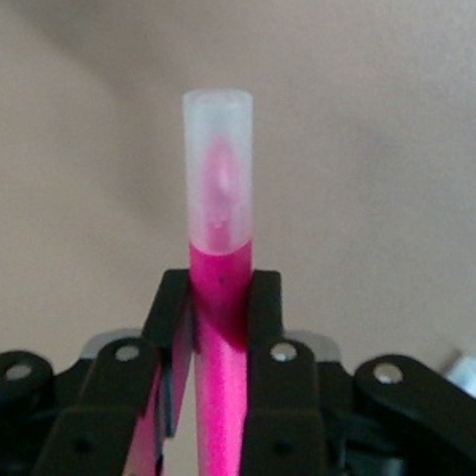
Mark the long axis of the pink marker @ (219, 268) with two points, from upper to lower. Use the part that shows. (218, 89) and (220, 475)
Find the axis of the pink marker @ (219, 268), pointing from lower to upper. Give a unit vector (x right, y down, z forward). (0.00, -0.90, -0.45)
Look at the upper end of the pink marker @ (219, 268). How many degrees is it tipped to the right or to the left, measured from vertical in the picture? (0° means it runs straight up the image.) 0 deg
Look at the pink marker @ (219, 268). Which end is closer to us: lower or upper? the upper end
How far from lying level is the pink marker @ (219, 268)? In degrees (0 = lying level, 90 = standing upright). 12 deg
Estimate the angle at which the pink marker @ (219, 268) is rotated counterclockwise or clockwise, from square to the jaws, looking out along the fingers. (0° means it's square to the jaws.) 2 deg clockwise
